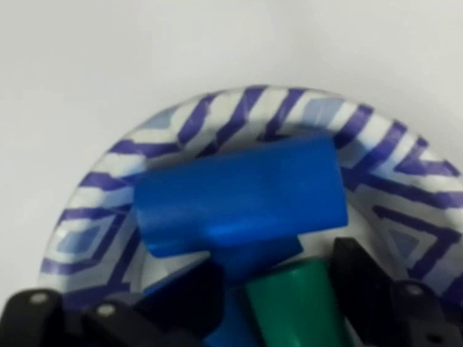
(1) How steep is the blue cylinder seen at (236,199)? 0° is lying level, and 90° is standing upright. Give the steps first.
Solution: Ends: left (136,219); right (341,179)
Axis, right to left (right, down, forward): x=-0.98, y=0.20, z=0.06
Up: x=-0.05, y=-0.04, z=-1.00
Result: 1°
